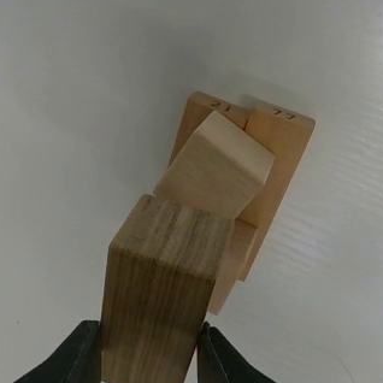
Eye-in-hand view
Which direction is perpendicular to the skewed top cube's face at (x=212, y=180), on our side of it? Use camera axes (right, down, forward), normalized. (-0.26, 0.35, -0.90)
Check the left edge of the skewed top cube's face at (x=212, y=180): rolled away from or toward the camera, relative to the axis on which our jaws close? away
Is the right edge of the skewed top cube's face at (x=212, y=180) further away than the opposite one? no
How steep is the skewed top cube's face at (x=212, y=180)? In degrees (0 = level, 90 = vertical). 2°
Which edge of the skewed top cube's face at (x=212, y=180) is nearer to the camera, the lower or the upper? upper
